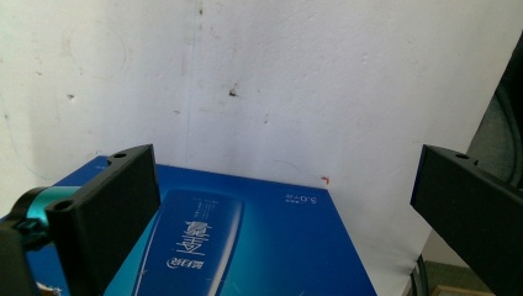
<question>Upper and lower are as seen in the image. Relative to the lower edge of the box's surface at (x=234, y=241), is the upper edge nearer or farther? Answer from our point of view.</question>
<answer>farther</answer>
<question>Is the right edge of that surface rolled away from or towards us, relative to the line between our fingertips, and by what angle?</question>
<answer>11 deg away from us</answer>
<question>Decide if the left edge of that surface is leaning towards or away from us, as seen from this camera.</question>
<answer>towards us</answer>
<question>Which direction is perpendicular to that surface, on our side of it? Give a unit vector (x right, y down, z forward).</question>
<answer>x=0.19, y=-0.92, z=-0.35</answer>
